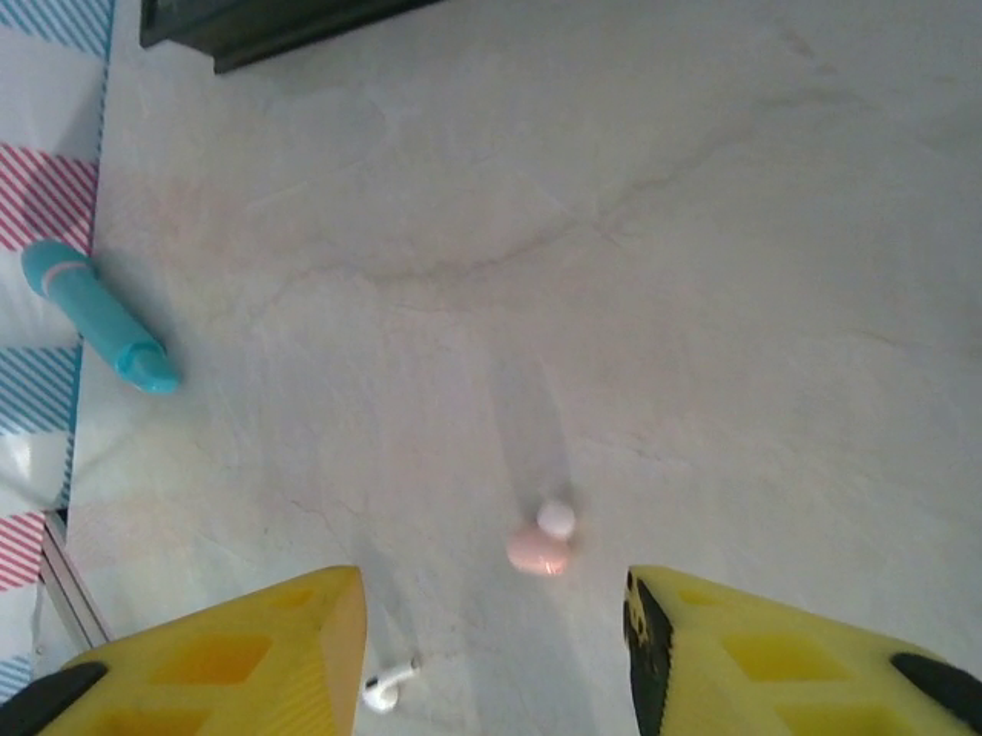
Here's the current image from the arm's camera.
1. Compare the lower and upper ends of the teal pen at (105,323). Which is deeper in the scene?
Upper.
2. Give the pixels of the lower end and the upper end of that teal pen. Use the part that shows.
(168,394) and (34,242)
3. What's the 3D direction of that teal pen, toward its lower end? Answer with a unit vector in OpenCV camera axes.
x=0.72, y=0.48, z=-0.50
